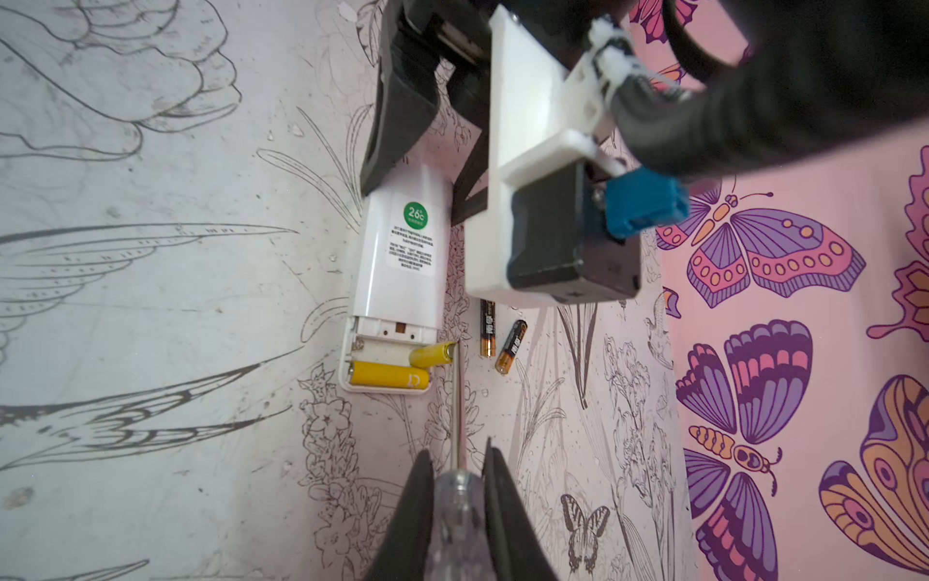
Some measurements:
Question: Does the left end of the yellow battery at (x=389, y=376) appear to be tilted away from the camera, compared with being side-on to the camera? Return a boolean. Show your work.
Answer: Ends: left (x=348, y=372); right (x=429, y=380)
Axis, right to left (right, down, forward): (-0.82, -0.21, -0.53)
Result: False

